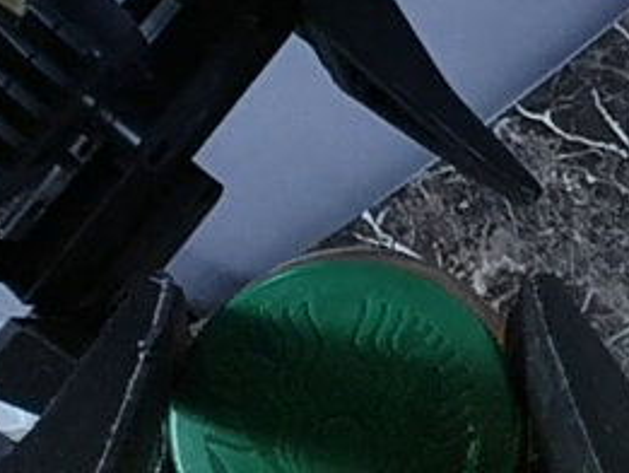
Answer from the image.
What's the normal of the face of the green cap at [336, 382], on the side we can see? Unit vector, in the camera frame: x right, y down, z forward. (-0.29, -0.17, -0.94)
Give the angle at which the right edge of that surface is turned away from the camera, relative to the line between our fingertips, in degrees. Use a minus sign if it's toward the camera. -14
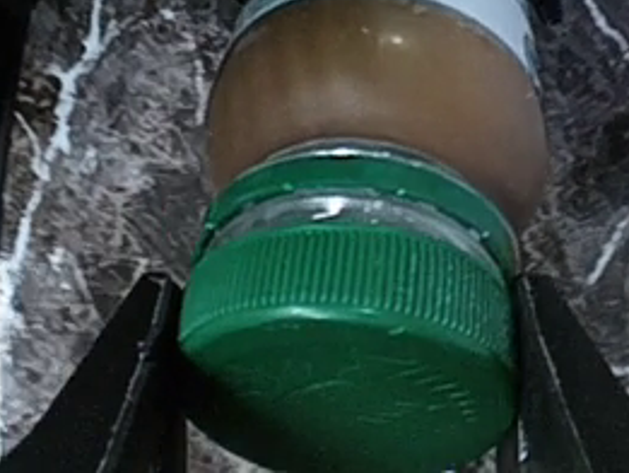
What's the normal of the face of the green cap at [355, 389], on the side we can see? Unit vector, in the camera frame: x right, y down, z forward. (-0.10, 0.67, -0.74)
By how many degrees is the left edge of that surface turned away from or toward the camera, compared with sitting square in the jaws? away from the camera by 4°
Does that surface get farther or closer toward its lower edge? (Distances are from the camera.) farther
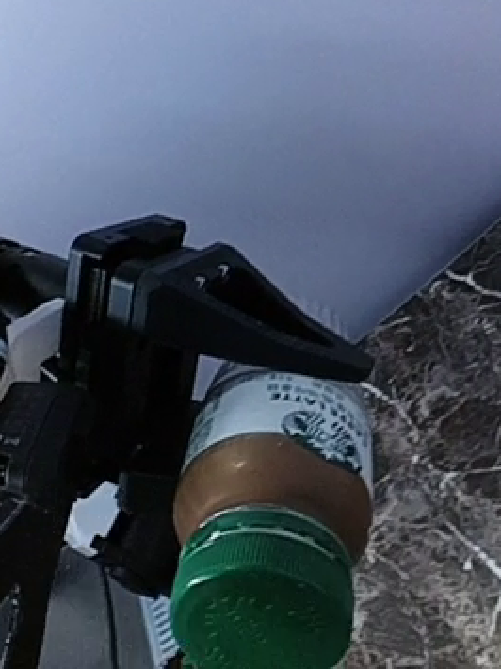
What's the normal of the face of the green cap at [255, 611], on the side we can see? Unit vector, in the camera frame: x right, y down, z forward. (-0.10, 0.24, -0.97)
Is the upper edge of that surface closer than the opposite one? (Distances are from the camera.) yes
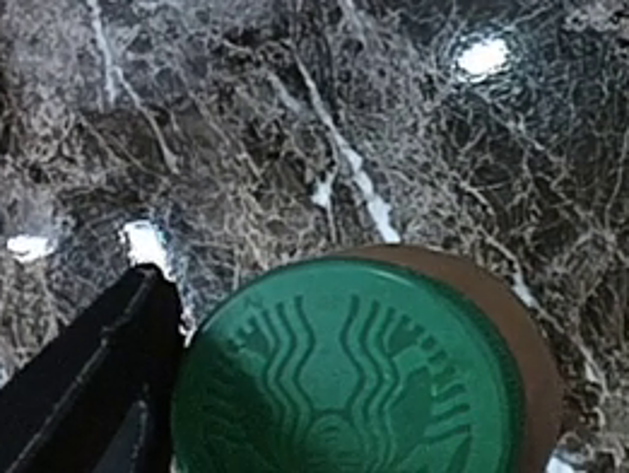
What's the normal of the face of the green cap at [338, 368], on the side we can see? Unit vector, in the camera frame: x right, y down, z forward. (-0.26, -0.14, -0.95)
